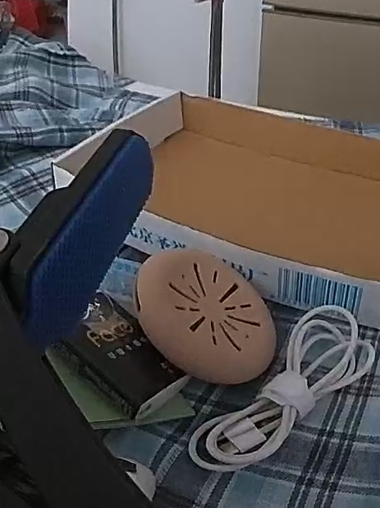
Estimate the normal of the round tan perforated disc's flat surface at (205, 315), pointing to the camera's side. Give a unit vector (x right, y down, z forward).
x=0.50, y=-0.58, z=-0.64

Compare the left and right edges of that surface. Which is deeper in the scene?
The right edge

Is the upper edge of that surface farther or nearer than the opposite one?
Farther

